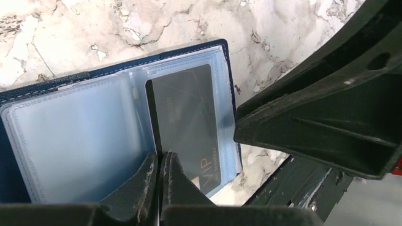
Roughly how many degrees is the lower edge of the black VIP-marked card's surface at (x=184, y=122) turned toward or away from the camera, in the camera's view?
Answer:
away by 6 deg
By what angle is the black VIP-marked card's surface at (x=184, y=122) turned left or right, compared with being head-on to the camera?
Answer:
right by 42 deg
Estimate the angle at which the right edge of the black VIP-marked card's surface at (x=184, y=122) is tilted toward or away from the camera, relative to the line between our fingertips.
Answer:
away by 39 deg
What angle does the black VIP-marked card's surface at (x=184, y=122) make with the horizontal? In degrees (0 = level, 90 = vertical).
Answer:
1 deg
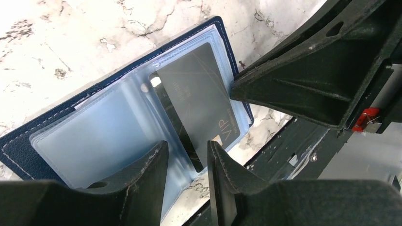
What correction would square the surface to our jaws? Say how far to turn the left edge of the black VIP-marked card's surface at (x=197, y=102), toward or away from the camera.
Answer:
turn it away from the camera by 33 deg
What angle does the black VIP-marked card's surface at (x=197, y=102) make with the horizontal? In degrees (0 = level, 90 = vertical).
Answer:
4 deg
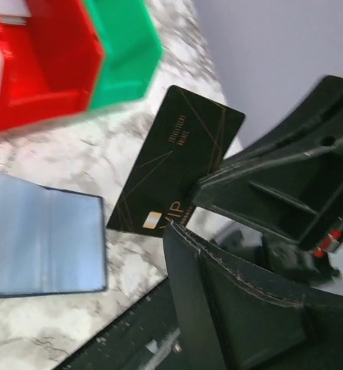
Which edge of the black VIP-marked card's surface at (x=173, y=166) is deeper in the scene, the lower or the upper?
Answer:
lower
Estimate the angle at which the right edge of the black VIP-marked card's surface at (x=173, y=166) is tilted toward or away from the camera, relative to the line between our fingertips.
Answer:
away by 14 deg
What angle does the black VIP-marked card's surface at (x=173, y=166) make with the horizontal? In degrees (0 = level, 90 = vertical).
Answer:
49 deg
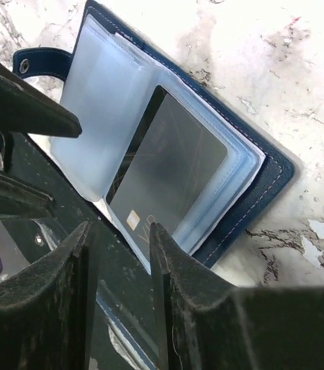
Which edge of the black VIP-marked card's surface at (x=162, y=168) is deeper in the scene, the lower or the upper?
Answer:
lower
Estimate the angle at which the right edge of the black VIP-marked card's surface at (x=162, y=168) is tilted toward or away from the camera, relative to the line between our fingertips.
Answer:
toward by 46 deg
